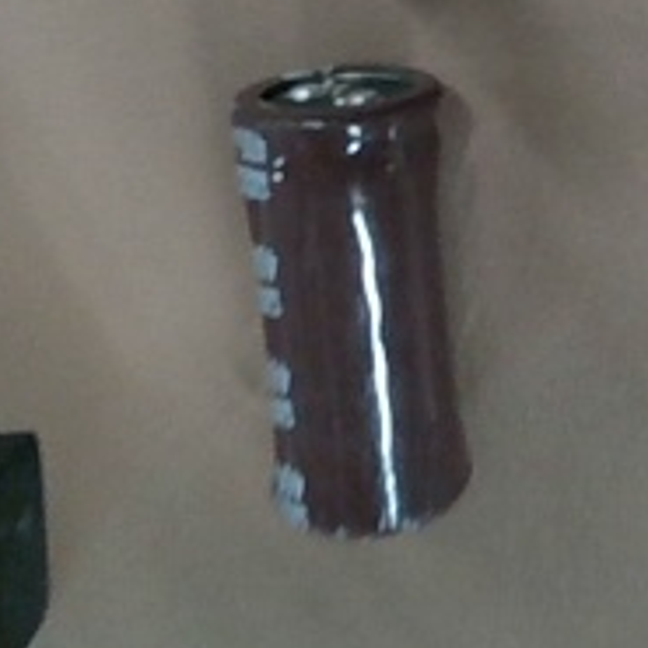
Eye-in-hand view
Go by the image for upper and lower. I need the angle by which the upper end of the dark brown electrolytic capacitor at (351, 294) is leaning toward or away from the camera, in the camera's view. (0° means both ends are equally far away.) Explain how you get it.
Ends: upper (335, 65); lower (369, 538)
Axis, lower to upper (right, down, forward): (-0.09, -0.93, -0.36)
Result: toward by 21 deg

